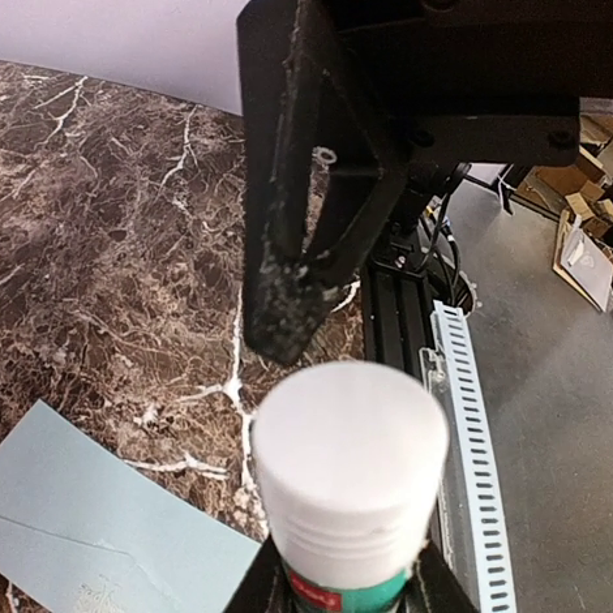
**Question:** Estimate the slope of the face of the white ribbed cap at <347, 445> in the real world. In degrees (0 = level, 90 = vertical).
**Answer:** 22 degrees.

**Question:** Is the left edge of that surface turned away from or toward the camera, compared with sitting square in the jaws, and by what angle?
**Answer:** 3 degrees toward.

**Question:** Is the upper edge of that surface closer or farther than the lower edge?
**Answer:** Farther.

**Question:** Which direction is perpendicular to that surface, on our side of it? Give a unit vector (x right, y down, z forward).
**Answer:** x=-0.01, y=-0.77, z=-0.64

